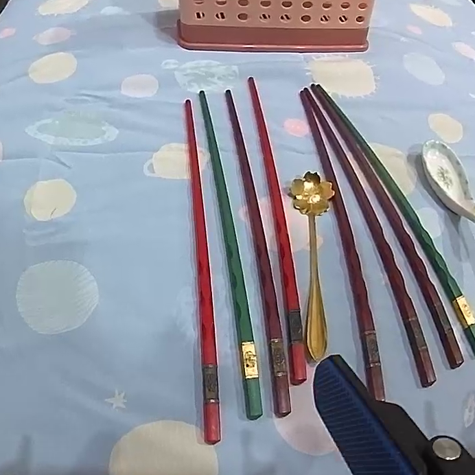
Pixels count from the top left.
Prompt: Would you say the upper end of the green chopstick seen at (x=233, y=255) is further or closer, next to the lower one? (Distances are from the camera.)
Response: further

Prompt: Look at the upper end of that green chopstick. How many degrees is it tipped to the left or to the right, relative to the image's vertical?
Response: left by 10°

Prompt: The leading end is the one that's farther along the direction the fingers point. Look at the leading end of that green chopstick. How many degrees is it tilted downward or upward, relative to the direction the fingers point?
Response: up by 41°

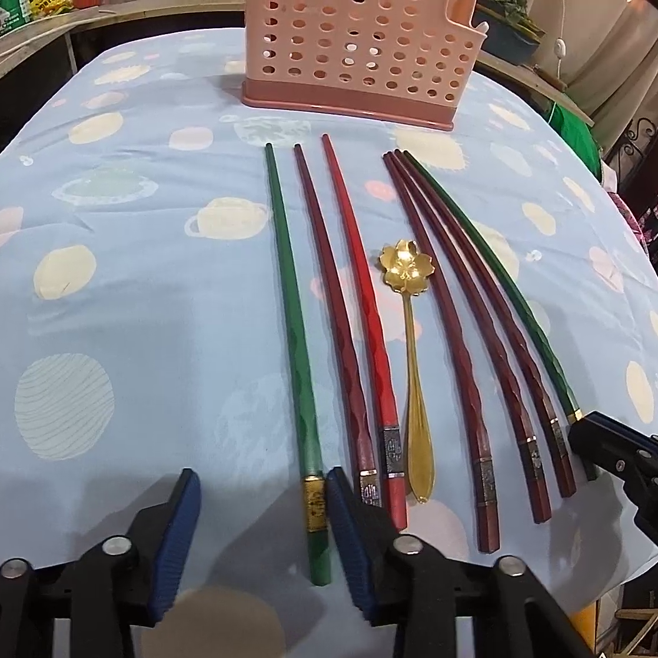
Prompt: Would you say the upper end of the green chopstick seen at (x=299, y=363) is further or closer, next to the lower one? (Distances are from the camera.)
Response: further

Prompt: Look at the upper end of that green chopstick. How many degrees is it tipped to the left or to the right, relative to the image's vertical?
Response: left by 7°

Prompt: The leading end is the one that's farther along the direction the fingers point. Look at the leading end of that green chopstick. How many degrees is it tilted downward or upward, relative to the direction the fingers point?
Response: up by 54°

